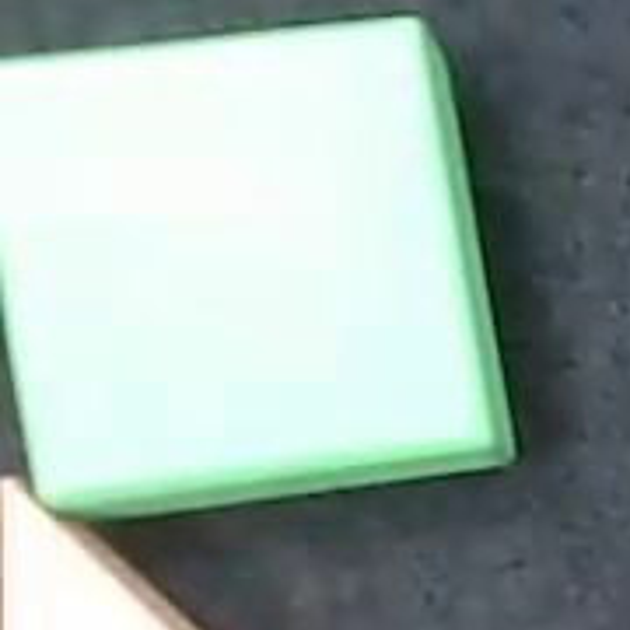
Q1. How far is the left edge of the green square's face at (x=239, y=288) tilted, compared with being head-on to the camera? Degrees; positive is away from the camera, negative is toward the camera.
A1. 21

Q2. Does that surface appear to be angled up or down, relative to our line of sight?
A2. up

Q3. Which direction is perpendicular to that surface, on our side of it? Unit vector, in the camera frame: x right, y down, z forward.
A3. x=-0.31, y=-0.24, z=-0.92

